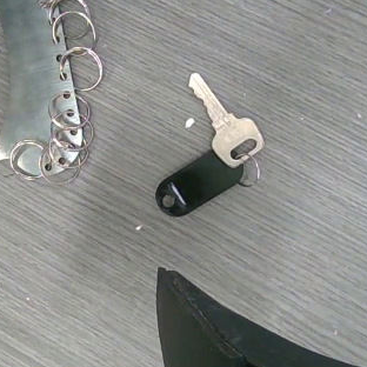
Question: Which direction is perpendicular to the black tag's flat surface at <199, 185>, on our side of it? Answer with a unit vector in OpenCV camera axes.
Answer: (0.07, -0.06, -1.00)

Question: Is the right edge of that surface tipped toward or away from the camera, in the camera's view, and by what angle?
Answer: 6 deg away from the camera

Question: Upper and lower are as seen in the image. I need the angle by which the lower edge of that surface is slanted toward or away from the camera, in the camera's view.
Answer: 3 deg toward the camera

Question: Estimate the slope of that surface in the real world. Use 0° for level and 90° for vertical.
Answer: 6 deg

